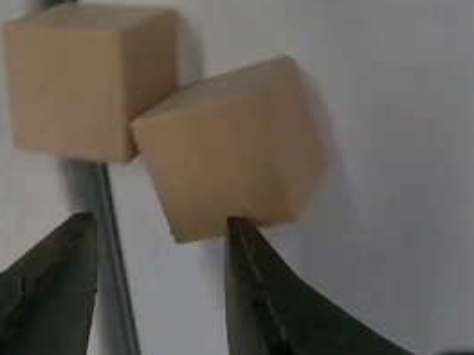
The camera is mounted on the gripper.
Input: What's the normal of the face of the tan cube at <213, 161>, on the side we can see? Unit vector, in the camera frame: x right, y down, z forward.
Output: x=-0.16, y=0.33, z=-0.93
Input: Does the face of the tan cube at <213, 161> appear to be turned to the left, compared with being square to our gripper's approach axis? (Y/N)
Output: Y
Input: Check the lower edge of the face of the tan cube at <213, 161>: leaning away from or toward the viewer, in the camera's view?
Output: away from the viewer
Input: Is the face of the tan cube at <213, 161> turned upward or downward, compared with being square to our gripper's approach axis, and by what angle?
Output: upward by 33°
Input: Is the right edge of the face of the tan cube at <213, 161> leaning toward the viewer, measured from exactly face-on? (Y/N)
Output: Y
